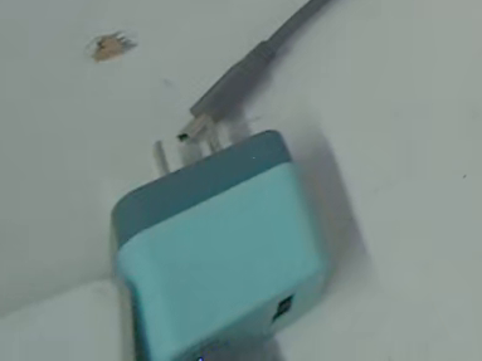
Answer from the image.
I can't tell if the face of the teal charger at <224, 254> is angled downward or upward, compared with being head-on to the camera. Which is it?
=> upward
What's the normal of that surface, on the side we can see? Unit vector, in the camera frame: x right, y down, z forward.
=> (0.02, -0.42, -0.91)
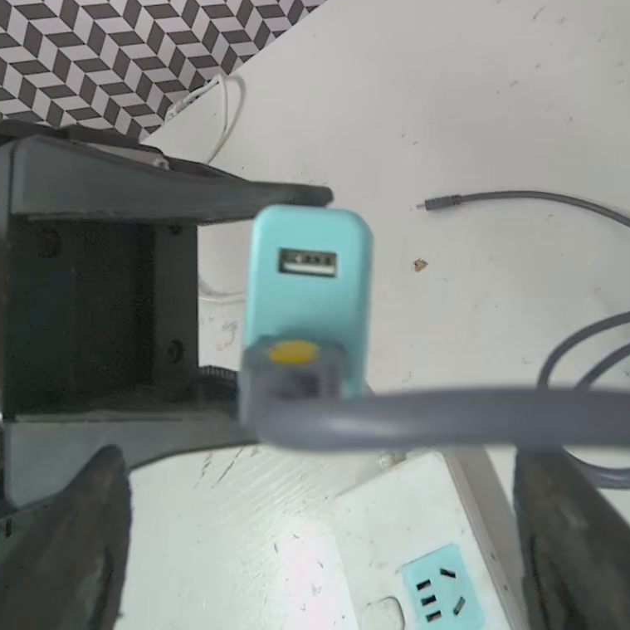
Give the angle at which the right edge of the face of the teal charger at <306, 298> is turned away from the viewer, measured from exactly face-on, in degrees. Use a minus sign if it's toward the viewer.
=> 3
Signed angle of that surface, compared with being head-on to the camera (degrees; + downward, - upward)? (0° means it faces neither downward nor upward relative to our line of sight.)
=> 7
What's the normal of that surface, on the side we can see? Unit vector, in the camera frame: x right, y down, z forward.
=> (0.06, 0.15, -0.99)
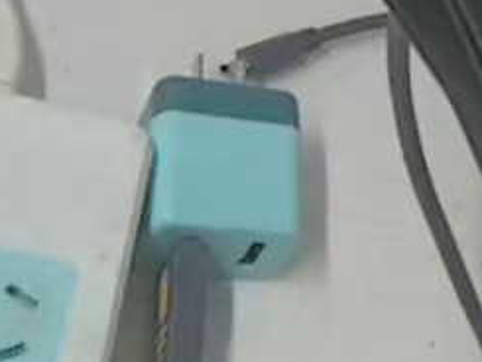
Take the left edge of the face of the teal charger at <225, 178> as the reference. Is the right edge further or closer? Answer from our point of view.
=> further
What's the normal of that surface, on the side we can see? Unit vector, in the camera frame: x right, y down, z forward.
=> (0.31, -0.47, -0.83)
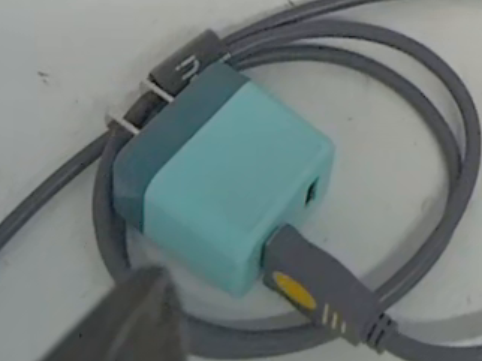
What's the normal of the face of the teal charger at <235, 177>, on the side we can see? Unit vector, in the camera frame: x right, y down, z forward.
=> (-0.01, -0.33, -0.94)
